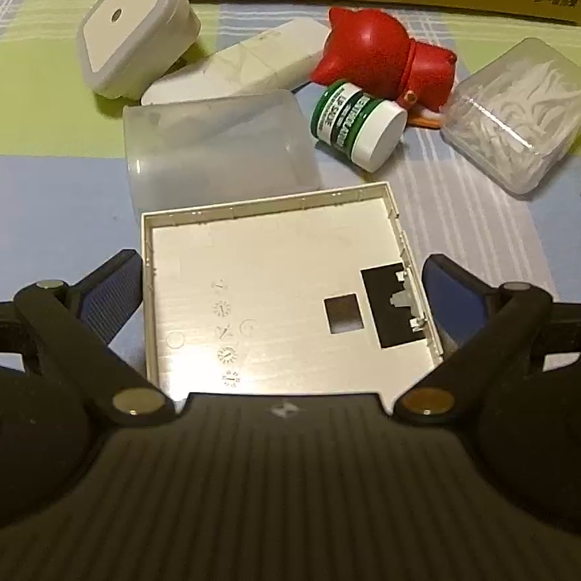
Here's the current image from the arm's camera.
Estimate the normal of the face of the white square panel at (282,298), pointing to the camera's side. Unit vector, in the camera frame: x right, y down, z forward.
(-0.03, -0.33, -0.94)

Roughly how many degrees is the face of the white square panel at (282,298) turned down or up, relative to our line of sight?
19° up

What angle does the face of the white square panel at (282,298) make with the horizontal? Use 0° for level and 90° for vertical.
7°

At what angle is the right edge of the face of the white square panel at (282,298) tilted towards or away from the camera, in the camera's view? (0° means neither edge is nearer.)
3° towards

